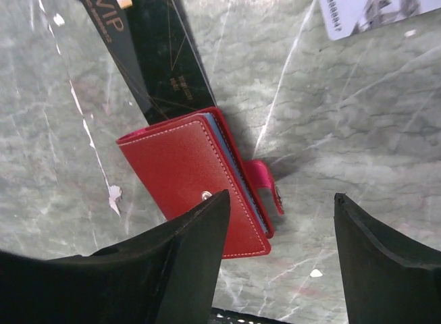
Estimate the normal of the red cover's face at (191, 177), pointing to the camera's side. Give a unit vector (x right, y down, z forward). [-0.42, 0.45, -0.79]
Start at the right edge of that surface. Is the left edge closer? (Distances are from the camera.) Nope
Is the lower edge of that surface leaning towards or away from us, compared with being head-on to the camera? Away
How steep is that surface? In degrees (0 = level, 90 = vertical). 2°
